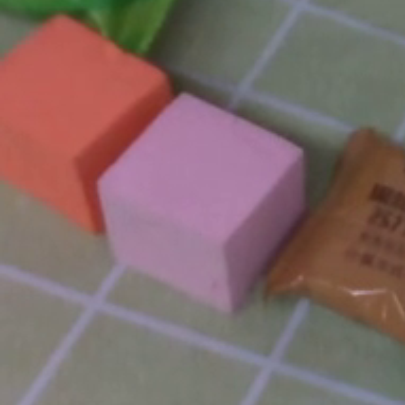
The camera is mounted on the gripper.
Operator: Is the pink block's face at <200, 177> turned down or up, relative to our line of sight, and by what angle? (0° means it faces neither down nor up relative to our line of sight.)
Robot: 37 degrees up
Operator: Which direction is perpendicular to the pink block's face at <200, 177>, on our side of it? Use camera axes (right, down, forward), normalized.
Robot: x=-0.08, y=-0.59, z=-0.81
